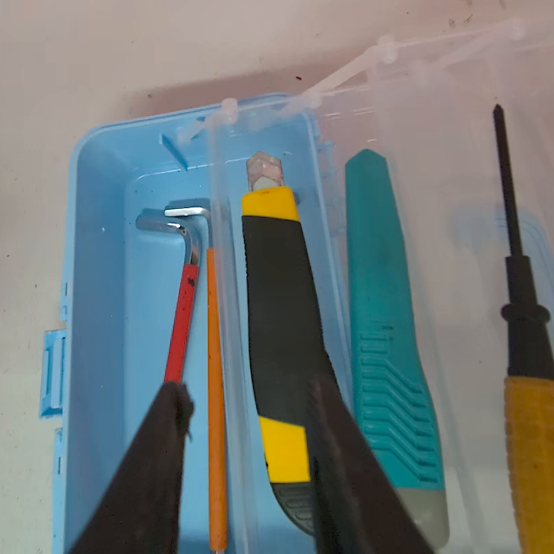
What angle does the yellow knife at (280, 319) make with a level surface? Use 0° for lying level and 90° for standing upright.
3°
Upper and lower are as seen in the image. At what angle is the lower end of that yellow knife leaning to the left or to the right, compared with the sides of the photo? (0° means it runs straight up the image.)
4° to the right
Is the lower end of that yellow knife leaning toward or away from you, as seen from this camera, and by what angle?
6° toward me
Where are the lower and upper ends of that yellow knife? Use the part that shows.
(293, 534) and (269, 152)
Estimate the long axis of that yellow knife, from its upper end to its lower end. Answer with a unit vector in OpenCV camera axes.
(0.06, 0.98, -0.18)
